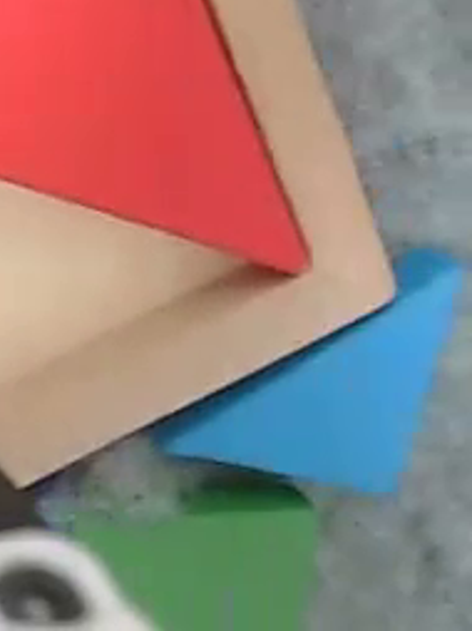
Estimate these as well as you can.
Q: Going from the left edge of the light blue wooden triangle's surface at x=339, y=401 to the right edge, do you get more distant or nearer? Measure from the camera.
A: more distant
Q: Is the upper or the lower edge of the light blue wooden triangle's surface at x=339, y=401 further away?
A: the lower edge
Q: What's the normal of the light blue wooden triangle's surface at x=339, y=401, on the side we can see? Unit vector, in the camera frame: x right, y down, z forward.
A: (0.43, 0.37, -0.82)
